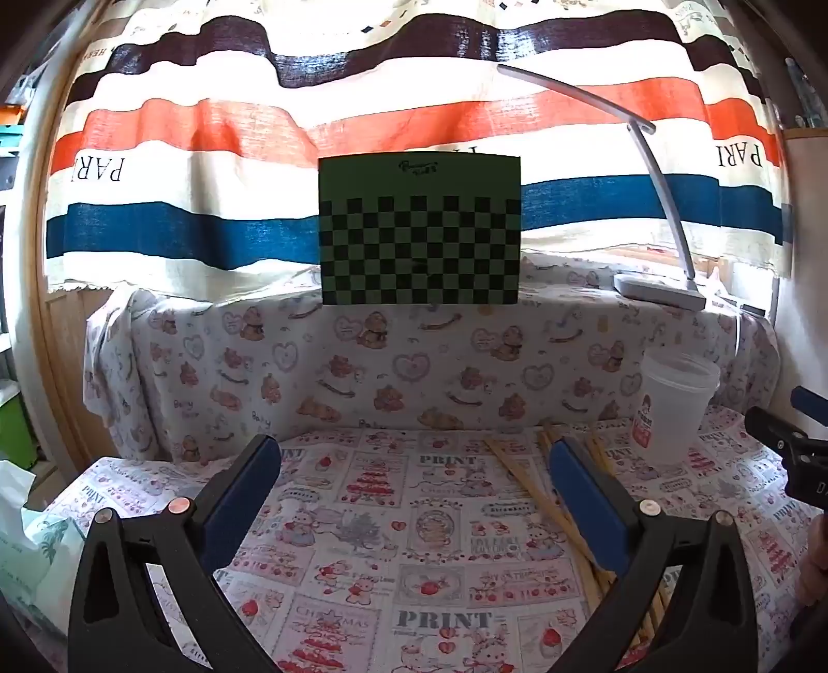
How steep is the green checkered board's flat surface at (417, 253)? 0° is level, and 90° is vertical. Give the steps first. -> Normal (right, down, forward): (-0.02, 0.33, -0.94)
Up: (0.00, -0.96, -0.27)
Result: 86 degrees
